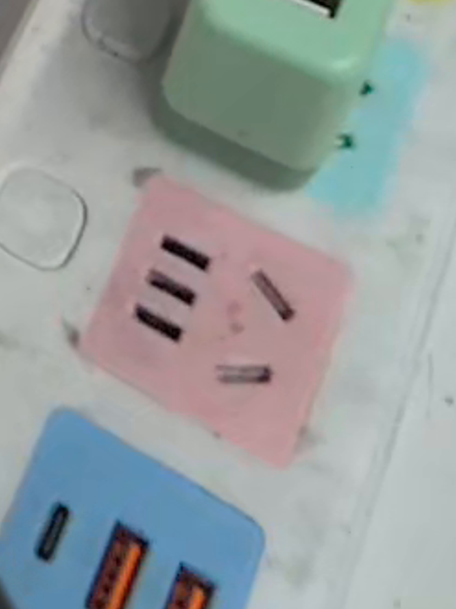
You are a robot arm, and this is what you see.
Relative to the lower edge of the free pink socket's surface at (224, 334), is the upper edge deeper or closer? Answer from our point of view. Deeper
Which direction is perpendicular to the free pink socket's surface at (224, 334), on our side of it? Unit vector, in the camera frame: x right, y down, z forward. (0.10, -0.30, -0.95)
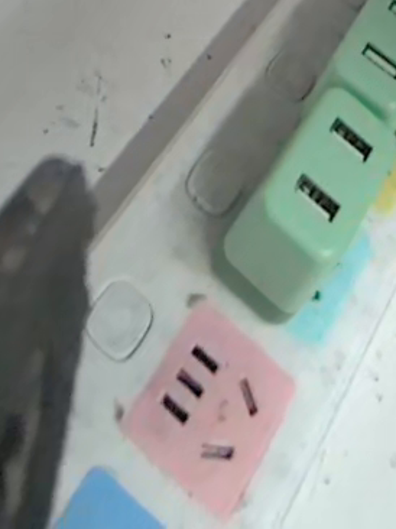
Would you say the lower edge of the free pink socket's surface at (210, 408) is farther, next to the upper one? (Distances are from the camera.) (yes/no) No
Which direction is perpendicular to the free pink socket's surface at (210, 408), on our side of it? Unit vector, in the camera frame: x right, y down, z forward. (0.17, -0.33, -0.93)
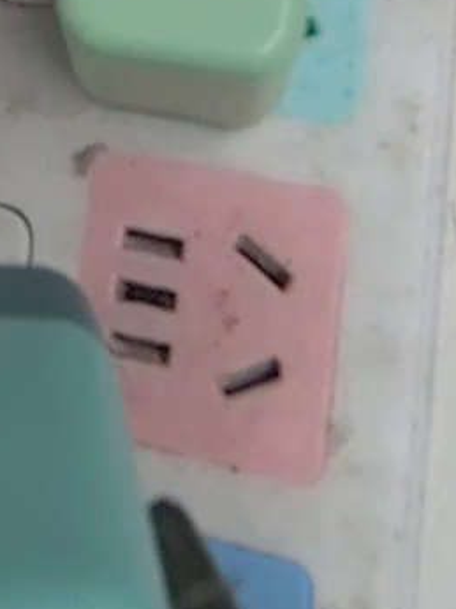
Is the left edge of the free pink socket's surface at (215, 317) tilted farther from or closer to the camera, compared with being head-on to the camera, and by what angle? 3° farther
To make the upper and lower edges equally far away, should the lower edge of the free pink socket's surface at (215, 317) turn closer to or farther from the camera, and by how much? 0°
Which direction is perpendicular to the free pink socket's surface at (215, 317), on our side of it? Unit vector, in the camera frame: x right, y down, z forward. (-0.03, 0.00, -1.00)
